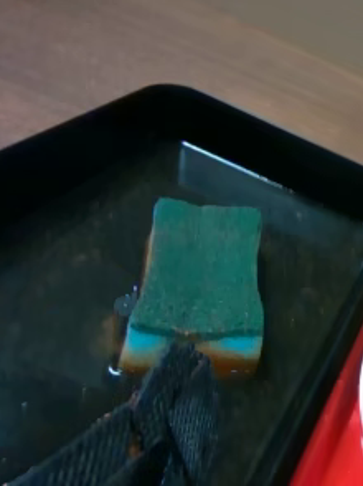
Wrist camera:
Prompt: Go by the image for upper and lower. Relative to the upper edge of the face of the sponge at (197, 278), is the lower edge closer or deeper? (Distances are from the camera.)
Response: closer

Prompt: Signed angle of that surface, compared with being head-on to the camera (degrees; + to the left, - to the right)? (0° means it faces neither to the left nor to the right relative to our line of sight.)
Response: -5

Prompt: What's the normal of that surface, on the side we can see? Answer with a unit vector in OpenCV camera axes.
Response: x=0.06, y=-0.70, z=-0.71

